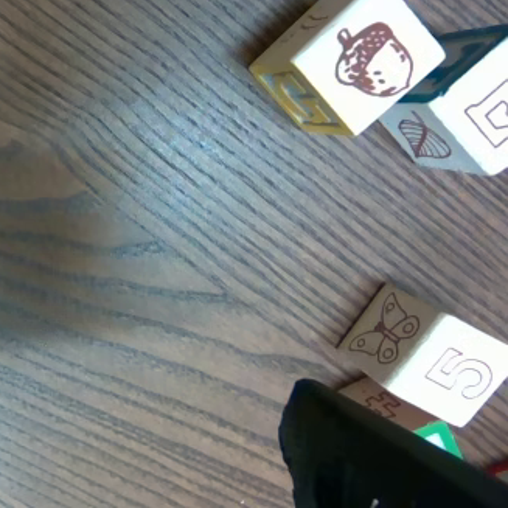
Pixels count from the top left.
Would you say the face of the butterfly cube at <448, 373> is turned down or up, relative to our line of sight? down
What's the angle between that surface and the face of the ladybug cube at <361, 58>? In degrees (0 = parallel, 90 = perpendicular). 2°
